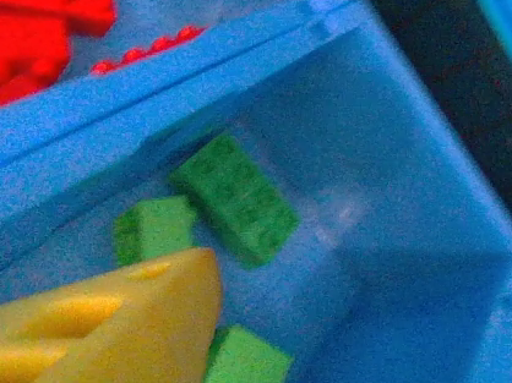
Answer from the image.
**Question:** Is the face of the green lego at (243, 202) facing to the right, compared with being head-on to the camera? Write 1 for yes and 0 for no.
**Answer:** 1

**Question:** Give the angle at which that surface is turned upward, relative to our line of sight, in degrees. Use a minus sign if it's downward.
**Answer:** 13

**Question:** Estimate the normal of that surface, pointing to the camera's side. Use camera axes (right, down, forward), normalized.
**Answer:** [0.50, -0.21, -0.84]

